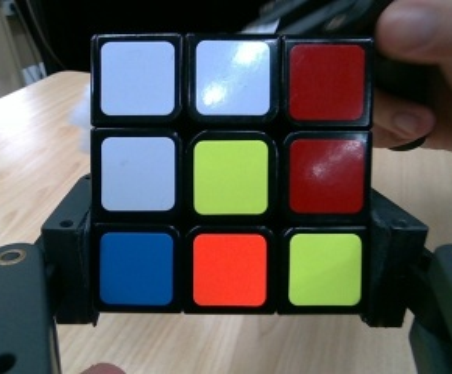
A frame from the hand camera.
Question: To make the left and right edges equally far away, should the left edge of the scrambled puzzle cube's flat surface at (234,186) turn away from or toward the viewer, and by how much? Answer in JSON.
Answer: {"turn": "away", "degrees": 7}

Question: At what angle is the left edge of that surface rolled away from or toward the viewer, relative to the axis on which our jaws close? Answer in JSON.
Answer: {"direction": "away", "degrees": 2}

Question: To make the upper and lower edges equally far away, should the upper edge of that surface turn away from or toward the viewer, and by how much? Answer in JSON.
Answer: {"turn": "away", "degrees": 5}

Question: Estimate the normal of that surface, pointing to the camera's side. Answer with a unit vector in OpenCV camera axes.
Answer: x=0.10, y=0.08, z=-0.99

